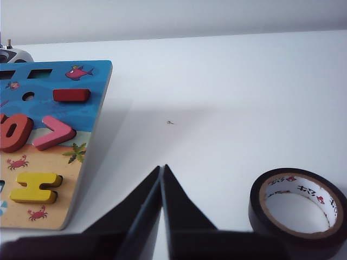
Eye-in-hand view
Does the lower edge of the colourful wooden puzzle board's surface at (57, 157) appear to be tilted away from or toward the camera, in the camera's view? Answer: toward
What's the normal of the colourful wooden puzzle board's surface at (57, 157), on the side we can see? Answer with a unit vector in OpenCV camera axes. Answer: (-0.06, -0.53, -0.84)
